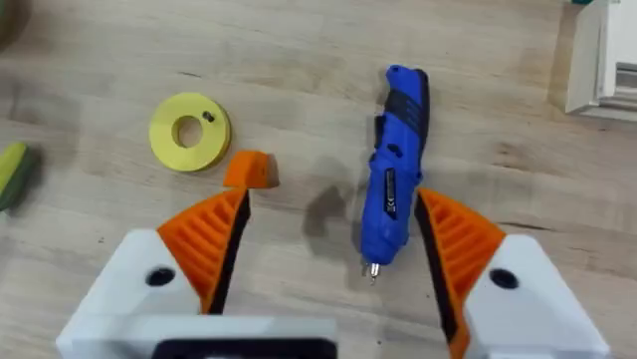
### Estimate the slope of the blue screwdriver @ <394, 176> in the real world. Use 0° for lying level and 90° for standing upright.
3°

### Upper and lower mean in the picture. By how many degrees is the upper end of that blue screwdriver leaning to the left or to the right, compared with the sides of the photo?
to the right by 11°

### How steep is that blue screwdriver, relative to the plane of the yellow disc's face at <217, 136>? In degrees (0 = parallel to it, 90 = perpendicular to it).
3°

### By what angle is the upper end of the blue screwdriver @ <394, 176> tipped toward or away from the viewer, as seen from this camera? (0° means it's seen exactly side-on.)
away from the viewer by 8°

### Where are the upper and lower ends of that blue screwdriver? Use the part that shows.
<415, 67> and <373, 283>

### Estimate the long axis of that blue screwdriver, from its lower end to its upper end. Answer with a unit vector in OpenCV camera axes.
(0.21, -0.98, 0.08)

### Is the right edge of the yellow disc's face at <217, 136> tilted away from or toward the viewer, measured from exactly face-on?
toward the viewer

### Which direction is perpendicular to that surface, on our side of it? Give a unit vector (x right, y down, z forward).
(-0.11, -0.05, -0.99)

